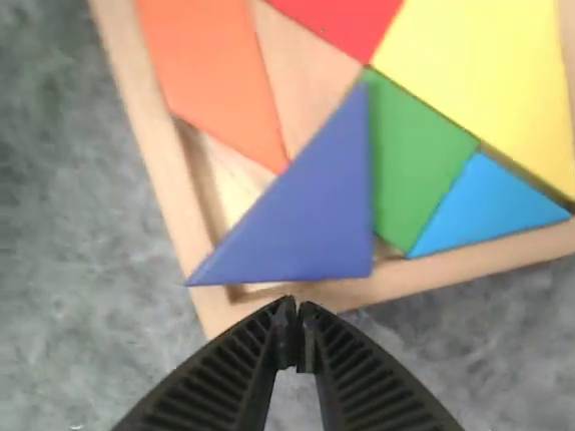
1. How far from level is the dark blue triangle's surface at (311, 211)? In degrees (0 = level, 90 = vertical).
3°.
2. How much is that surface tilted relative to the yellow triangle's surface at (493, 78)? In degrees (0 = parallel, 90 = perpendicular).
3°.
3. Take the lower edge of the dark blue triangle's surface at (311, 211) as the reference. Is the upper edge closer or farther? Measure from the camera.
Closer.
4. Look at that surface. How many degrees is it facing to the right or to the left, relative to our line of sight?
5° to the right.
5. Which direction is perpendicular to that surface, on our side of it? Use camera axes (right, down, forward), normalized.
x=0.04, y=0.18, z=-0.98
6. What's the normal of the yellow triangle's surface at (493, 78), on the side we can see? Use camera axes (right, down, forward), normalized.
x=-0.01, y=0.18, z=-0.98
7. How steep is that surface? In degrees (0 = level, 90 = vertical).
2°.
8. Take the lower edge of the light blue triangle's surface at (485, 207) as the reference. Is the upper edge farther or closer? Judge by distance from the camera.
Closer.
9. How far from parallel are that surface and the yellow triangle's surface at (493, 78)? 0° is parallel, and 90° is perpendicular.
1°.
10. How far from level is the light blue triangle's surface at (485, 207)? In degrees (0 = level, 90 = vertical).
2°.
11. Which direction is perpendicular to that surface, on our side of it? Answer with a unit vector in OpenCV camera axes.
x=-0.02, y=0.17, z=-0.99
